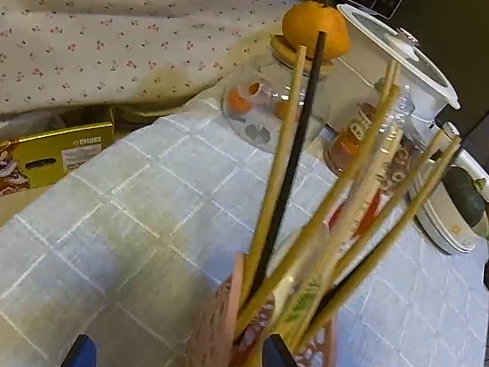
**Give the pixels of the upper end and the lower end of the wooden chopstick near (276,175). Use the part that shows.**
(304,46) and (240,303)

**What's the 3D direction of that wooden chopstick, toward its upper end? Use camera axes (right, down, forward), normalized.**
(0.22, -0.94, -0.24)

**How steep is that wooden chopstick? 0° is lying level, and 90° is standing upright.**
56°

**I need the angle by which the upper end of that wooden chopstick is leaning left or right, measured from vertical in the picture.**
Right by 14°

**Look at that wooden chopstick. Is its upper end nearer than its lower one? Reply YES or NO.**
YES

